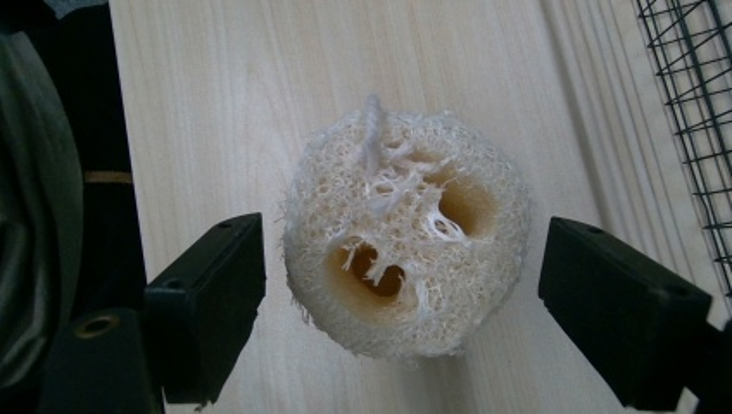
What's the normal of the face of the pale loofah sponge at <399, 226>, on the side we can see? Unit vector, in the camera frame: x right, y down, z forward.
(-0.01, 0.05, -1.00)
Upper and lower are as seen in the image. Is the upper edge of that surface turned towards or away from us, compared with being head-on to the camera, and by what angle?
6° towards us
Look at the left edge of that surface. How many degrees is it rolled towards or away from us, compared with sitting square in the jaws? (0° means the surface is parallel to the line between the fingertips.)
1° away from us
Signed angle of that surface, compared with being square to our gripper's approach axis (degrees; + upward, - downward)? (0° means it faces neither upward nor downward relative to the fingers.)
15
